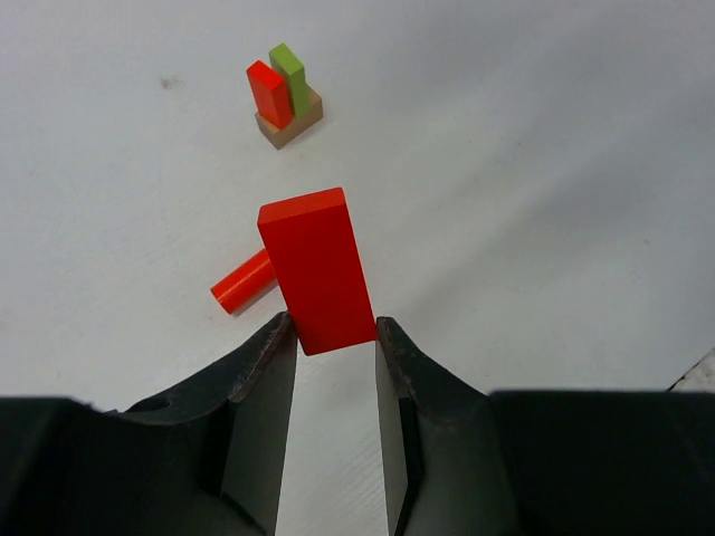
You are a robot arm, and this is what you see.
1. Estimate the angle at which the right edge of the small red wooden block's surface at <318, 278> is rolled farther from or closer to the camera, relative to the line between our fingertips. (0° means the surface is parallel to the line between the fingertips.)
5° farther
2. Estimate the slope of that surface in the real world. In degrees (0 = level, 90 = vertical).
46°
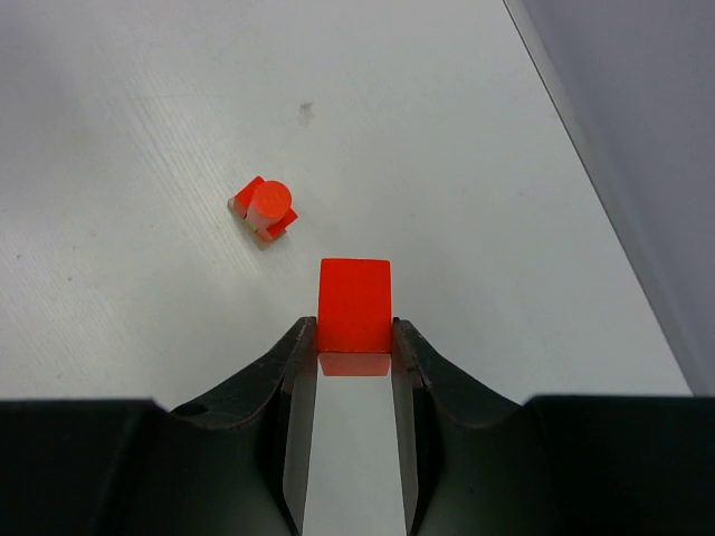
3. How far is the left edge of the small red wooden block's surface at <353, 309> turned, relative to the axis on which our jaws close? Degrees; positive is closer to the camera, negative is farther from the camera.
5
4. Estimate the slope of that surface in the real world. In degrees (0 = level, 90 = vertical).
24°
